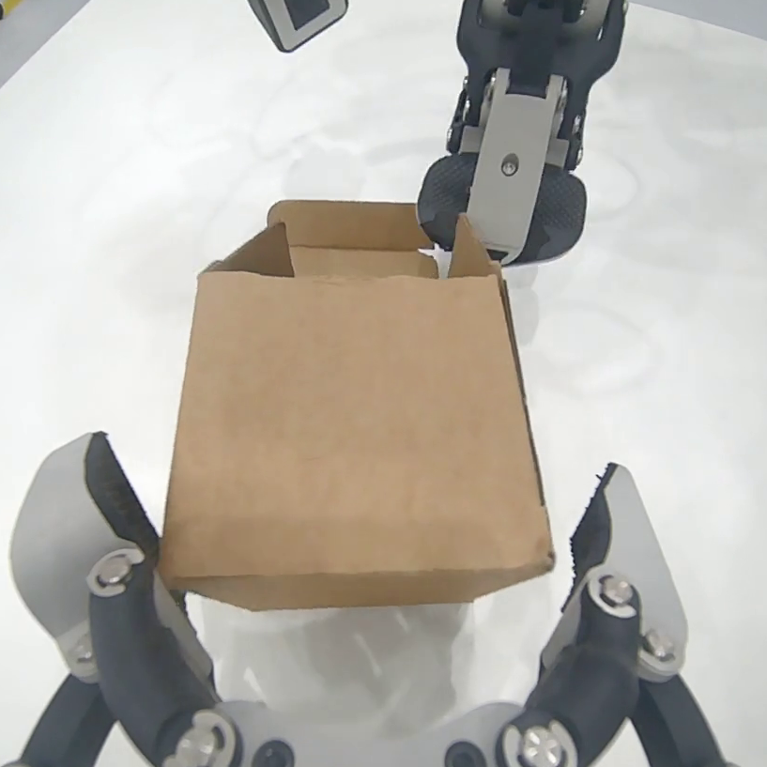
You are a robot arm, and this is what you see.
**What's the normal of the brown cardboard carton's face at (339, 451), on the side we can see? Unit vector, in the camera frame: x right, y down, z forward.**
[0.08, -0.53, -0.84]

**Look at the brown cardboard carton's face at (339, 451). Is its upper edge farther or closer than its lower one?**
Farther

